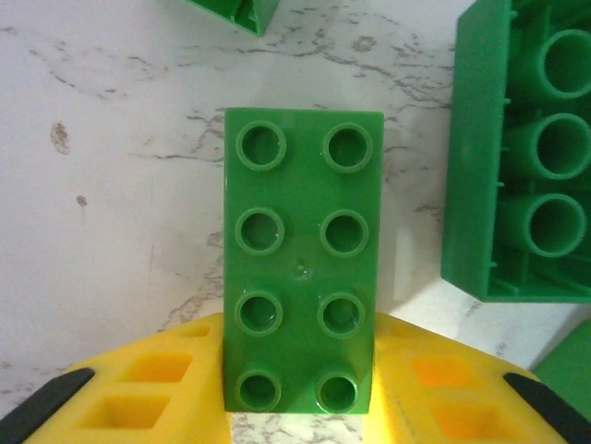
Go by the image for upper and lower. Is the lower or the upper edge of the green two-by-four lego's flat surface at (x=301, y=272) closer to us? Upper.
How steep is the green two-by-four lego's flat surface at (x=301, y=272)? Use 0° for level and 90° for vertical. 3°.
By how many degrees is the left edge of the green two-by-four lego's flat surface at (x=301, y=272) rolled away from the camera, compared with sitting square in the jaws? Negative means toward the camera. -1
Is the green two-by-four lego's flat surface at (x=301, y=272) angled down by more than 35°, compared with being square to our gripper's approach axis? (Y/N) N
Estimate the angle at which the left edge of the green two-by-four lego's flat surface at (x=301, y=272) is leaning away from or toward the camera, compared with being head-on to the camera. Toward by 1°.
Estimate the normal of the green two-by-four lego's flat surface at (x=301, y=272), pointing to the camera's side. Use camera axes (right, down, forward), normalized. (0.01, 0.13, -0.99)
